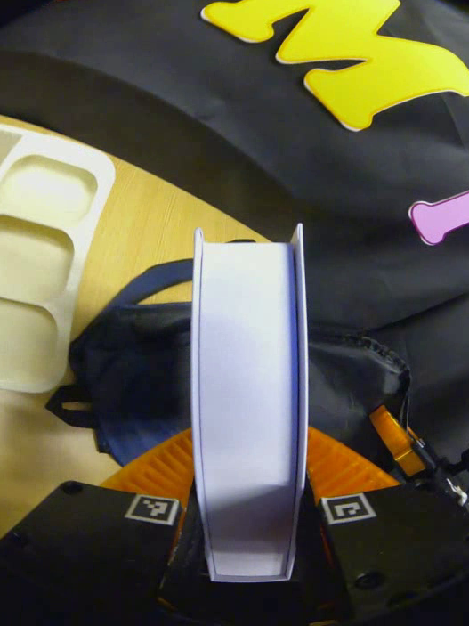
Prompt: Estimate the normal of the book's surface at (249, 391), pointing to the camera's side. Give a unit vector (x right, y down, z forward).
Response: x=-0.01, y=-0.16, z=-0.99

